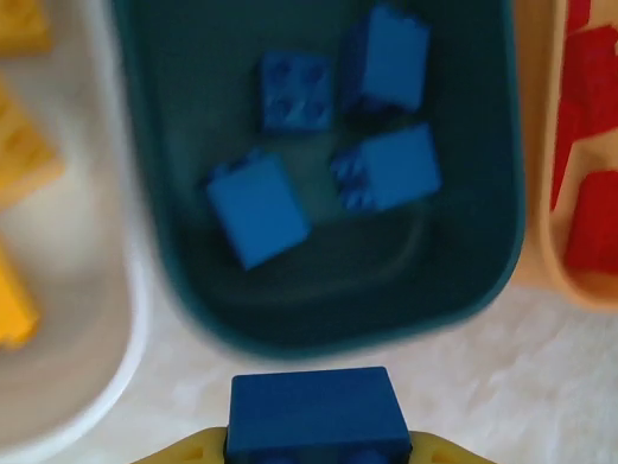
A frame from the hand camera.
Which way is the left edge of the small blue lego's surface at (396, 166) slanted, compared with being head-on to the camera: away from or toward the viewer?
toward

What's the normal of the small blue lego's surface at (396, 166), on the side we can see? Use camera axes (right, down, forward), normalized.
(0.38, -0.03, -0.93)

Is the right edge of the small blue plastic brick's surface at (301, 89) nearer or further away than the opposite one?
further away

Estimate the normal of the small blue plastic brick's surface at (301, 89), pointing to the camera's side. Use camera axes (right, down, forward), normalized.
(0.37, -0.03, -0.93)

